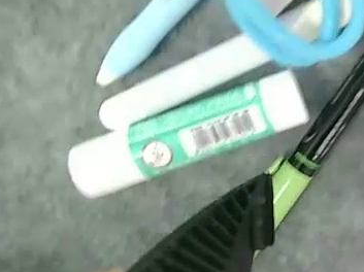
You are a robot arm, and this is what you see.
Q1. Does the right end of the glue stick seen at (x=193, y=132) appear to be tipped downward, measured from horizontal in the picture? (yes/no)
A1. No.

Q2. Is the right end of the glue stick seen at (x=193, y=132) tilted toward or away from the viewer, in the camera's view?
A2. Toward.

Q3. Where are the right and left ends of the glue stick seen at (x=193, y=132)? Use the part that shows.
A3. (x=300, y=91) and (x=71, y=178)

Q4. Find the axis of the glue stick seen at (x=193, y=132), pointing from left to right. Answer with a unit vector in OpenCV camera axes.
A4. x=0.88, y=-0.34, z=-0.34

